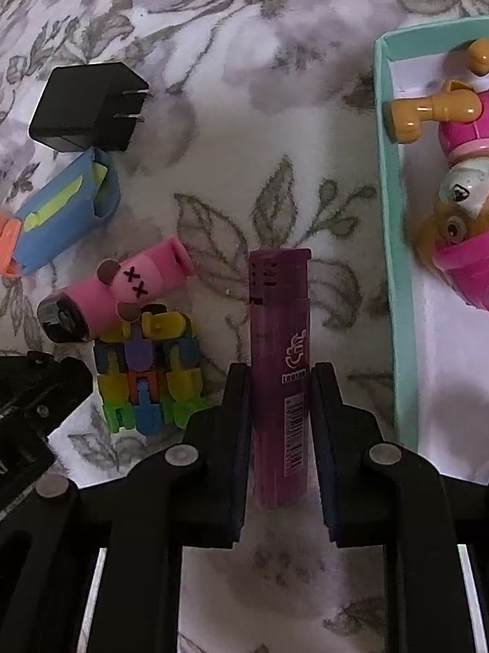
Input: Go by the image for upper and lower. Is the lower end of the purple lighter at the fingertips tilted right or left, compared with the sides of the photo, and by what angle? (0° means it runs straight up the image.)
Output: 2 degrees right
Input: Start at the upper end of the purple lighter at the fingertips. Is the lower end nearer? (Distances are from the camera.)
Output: nope
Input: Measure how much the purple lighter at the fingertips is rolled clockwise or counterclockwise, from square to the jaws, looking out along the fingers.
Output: 2 degrees counterclockwise
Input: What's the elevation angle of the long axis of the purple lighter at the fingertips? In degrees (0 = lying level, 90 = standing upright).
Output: 13 degrees
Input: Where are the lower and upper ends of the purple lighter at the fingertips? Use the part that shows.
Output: (283,508) and (275,248)
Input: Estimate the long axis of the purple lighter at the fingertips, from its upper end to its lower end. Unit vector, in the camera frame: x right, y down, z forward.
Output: x=0.04, y=0.98, z=0.20
